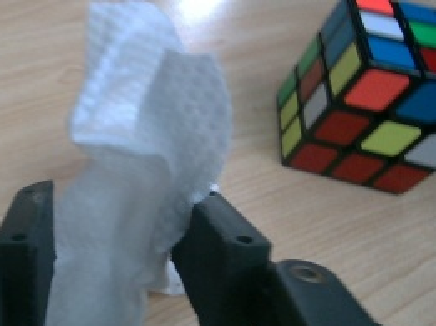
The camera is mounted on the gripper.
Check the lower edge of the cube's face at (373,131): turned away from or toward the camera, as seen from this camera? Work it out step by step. Normal (right, down, forward): (-0.08, 0.70, -0.71)
Result: Away.
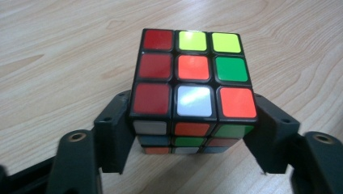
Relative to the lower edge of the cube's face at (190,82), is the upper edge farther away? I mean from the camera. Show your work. Normal (right, down, forward): (0.04, -0.42, -0.90)
Result: Yep.
